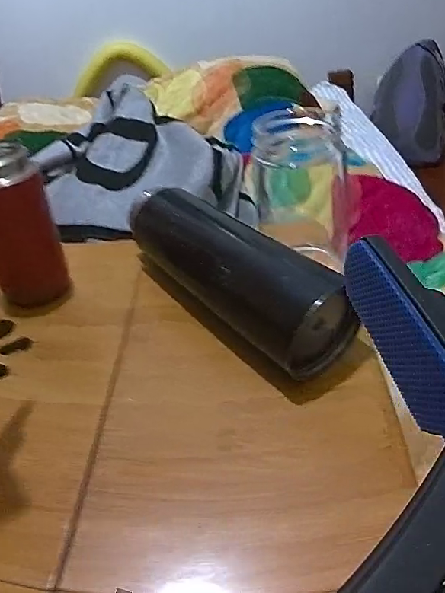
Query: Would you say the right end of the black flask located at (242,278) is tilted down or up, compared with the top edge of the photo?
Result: Down.
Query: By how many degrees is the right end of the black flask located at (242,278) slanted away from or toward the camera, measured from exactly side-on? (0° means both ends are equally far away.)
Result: 44° toward.
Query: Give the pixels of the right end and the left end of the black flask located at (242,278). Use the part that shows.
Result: (345,352) and (141,200)
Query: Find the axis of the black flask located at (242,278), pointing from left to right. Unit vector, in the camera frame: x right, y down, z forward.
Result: [0.57, 0.50, -0.65]
